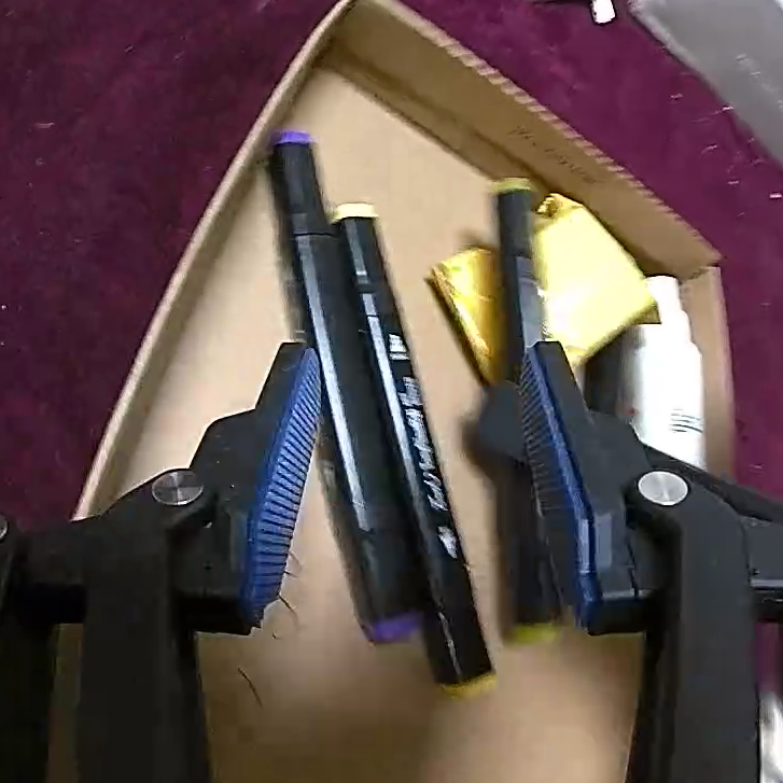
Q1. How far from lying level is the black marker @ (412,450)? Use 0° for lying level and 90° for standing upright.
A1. 1 deg

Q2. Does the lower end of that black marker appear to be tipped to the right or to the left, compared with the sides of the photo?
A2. to the right

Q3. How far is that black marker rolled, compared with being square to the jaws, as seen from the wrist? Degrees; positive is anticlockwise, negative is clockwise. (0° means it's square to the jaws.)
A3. 18

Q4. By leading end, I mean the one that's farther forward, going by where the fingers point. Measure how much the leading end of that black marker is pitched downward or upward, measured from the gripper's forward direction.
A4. 50 deg upward

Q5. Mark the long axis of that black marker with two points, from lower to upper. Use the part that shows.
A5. (477,690) and (353,204)

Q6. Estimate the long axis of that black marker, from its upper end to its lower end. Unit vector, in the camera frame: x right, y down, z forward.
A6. x=0.23, y=0.96, z=-0.14

